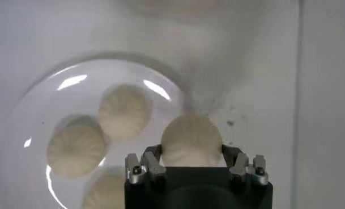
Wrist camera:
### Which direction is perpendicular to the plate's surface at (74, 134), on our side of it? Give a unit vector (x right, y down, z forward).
(0.21, -0.03, -0.98)

